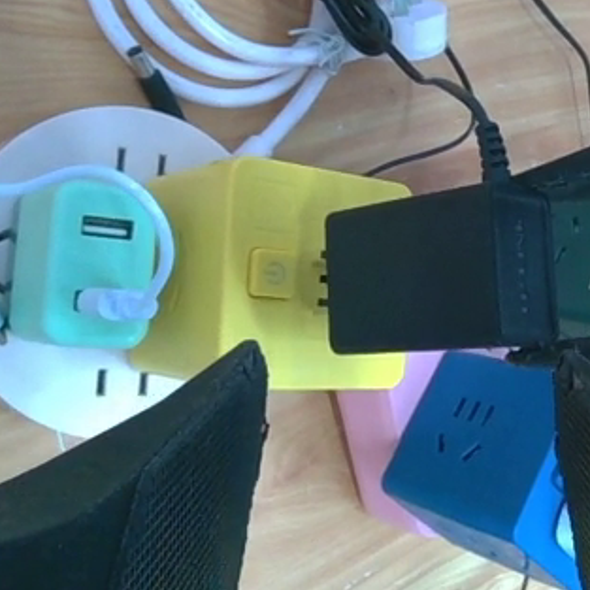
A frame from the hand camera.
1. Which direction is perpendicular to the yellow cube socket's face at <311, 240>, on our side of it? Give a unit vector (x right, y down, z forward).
x=0.51, y=0.03, z=-0.86
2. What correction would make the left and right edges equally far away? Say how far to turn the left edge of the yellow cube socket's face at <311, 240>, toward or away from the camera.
Turn it 32 deg away from the camera
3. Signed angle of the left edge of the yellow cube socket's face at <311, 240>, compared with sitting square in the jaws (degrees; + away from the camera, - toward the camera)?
-39
